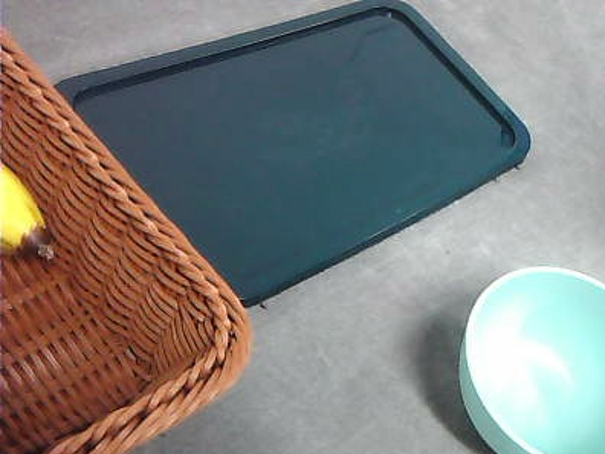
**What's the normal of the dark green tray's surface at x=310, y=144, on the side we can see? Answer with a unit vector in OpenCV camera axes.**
x=0.15, y=-0.62, z=-0.77

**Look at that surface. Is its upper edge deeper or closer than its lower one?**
Deeper

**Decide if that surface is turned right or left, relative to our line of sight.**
Right

